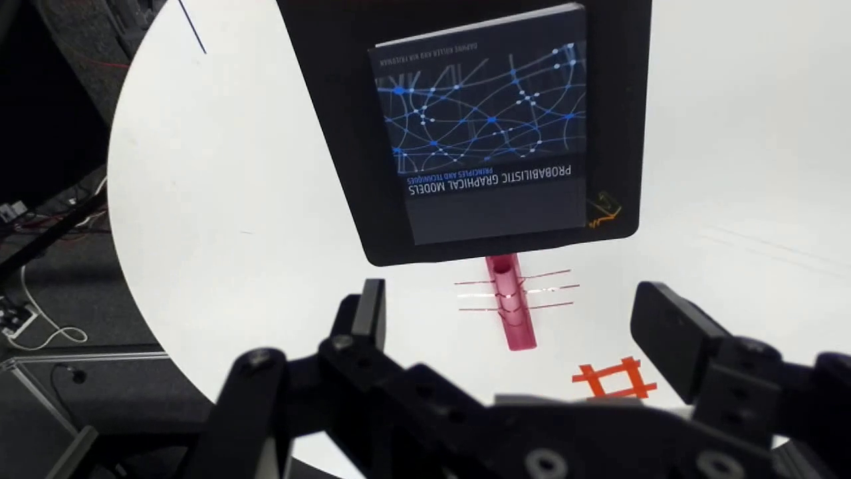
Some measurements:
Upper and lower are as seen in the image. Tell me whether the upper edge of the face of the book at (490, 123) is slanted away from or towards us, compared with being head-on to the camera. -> Towards us.
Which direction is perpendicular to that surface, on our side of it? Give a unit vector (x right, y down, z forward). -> x=-0.09, y=0.55, z=-0.83
